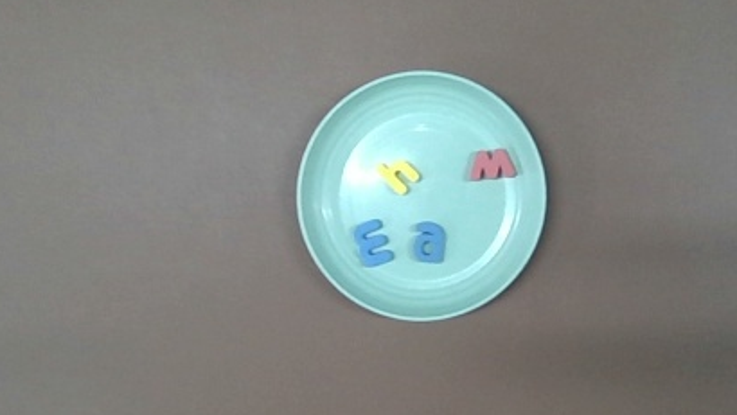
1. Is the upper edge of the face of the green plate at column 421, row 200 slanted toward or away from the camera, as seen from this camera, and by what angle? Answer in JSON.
{"direction": "toward", "degrees": 1}
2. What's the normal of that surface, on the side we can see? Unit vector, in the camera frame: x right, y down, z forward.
x=-0.11, y=0.02, z=-0.99
